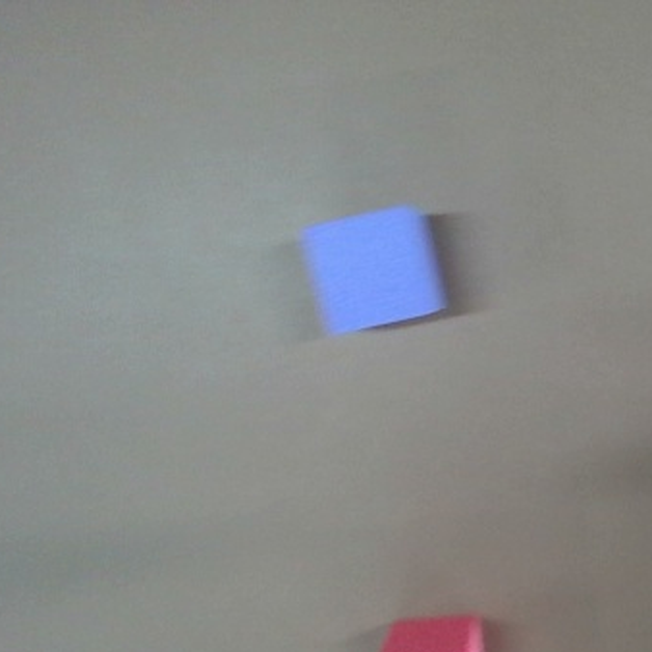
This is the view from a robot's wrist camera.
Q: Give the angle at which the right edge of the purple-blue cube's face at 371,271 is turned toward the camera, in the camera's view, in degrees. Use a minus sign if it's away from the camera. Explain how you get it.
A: Normal (right, down, forward): [-0.25, 0.06, -0.97]
Result: 11
